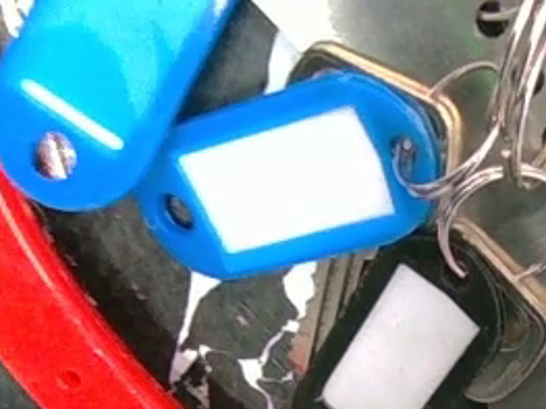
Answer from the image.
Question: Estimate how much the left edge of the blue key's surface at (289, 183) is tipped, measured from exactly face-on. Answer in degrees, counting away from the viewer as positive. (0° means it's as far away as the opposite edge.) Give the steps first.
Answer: Normal (right, down, forward): x=-0.42, y=0.28, z=-0.86
Result: 25

